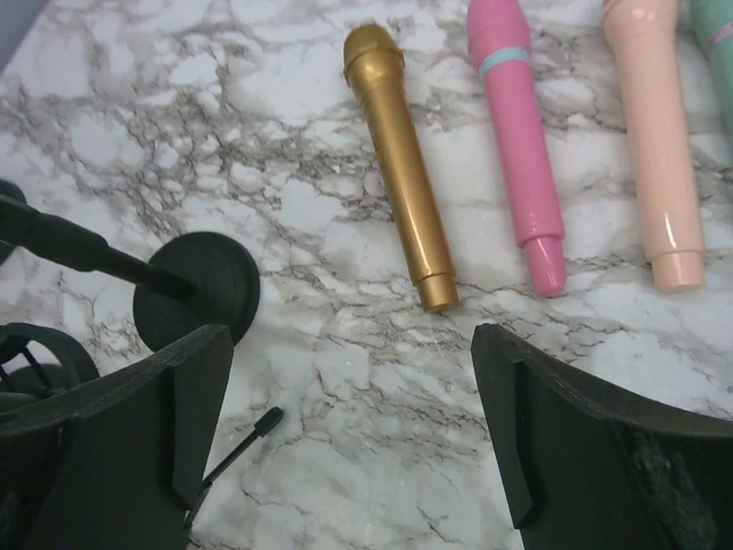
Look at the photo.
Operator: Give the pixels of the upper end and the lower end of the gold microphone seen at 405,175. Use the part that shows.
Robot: 365,25 and 440,310
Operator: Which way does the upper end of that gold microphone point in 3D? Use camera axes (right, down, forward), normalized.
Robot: (-0.20, -0.94, 0.28)
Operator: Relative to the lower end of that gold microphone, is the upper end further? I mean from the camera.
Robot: Yes
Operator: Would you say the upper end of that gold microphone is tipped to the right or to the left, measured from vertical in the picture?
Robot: To the left
